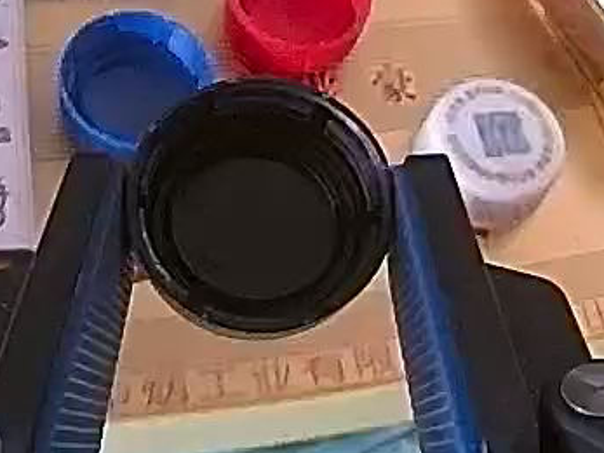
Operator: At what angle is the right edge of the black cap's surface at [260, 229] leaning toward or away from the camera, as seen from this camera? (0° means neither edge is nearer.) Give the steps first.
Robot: Normal (right, down, forward): x=0.11, y=-0.23, z=-0.97
Result: away by 4 degrees
